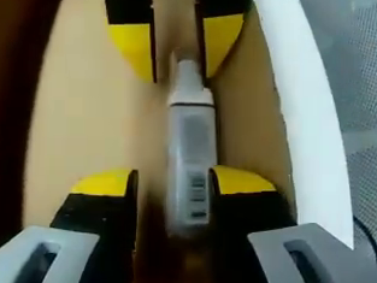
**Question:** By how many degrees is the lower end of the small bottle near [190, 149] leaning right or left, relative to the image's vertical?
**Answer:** 1 degree right

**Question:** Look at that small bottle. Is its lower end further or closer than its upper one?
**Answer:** Closer

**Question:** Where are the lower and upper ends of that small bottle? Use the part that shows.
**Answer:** [191, 237] and [189, 59]

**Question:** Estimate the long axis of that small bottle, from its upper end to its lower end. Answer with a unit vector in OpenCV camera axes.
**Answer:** (0.01, 0.96, -0.27)

